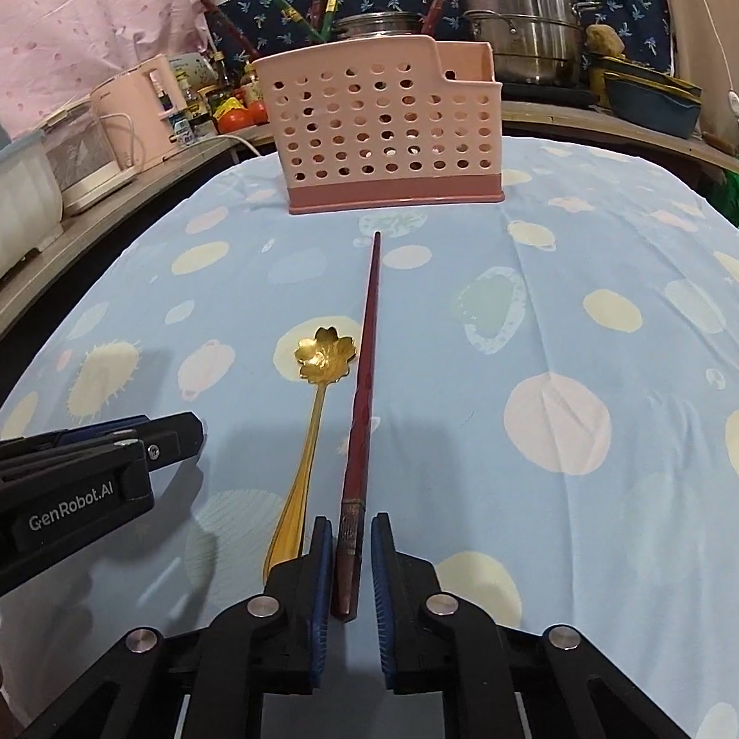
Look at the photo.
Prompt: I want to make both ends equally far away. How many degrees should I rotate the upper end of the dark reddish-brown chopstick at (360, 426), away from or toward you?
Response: Turn it 49 deg toward me.

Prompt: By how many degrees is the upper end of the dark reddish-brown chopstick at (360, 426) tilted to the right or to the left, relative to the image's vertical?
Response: 5 deg to the right.

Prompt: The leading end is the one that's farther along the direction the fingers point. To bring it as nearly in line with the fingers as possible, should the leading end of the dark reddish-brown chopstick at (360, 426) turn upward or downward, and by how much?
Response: Turn it 39 deg downward.

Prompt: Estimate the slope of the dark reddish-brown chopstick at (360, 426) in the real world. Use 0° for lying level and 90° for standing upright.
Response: 1 deg.

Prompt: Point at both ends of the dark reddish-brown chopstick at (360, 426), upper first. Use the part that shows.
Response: (377, 232) and (342, 621)

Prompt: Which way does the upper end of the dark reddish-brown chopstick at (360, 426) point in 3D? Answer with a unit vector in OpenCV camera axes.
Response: (0.06, -0.70, 0.71)

